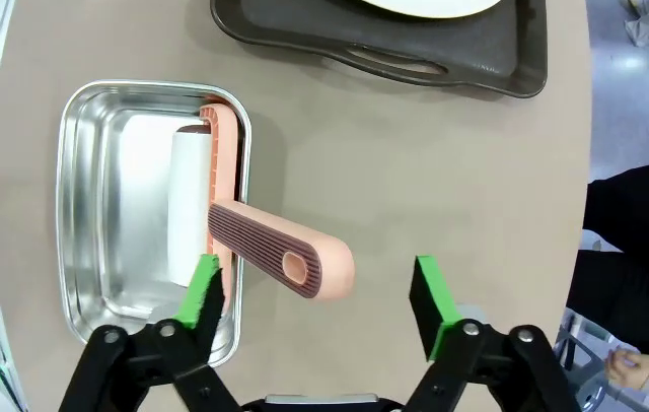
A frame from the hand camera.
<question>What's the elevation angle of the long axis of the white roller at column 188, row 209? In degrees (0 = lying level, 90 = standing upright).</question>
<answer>1 degree</answer>
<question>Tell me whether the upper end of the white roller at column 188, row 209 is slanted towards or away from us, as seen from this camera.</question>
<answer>Towards</answer>
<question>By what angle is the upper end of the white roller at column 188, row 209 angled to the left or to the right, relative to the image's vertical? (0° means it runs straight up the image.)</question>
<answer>Right by 4 degrees</answer>
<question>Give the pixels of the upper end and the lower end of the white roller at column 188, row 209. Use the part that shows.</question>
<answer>column 195, row 132 and column 184, row 285</answer>
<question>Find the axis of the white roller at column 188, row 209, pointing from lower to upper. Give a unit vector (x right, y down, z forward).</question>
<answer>(0.12, -0.99, -0.12)</answer>
